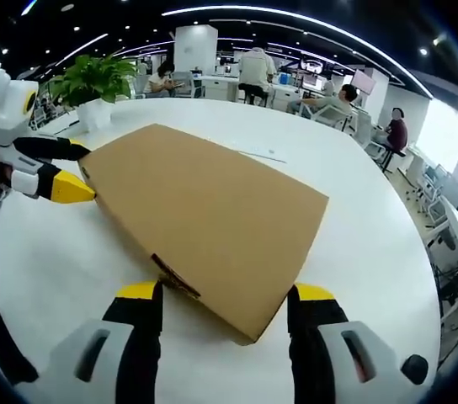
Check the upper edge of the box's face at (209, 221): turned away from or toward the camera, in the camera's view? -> away from the camera
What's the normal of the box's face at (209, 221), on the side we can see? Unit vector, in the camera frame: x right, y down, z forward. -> x=0.12, y=-0.70, z=-0.71
